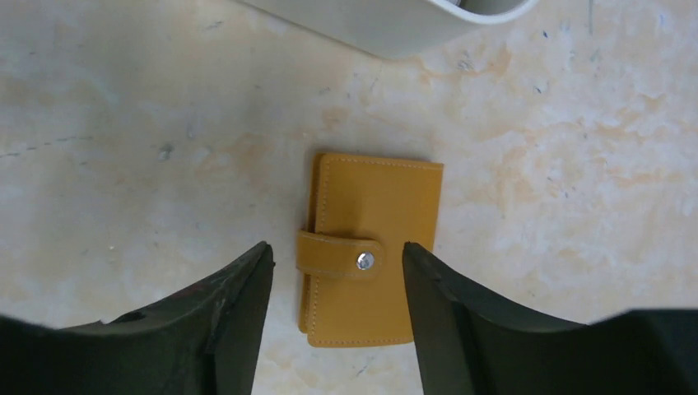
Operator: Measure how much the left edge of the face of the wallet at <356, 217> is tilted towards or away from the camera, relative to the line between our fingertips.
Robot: 15° towards
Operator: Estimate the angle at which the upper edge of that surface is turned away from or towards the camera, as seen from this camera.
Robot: 11° towards
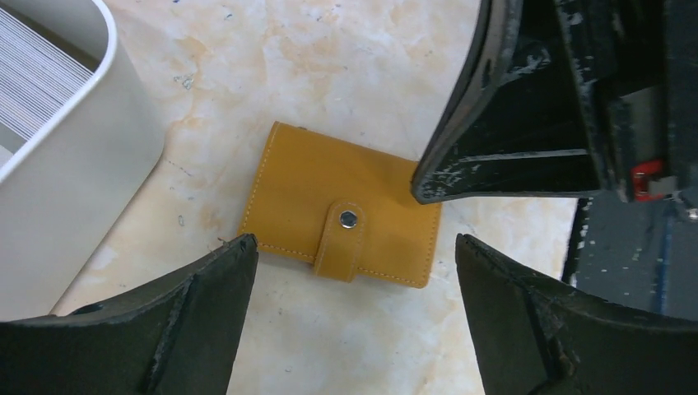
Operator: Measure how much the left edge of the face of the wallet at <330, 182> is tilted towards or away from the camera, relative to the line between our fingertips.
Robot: 9° towards
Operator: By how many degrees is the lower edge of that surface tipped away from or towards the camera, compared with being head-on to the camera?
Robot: 15° towards
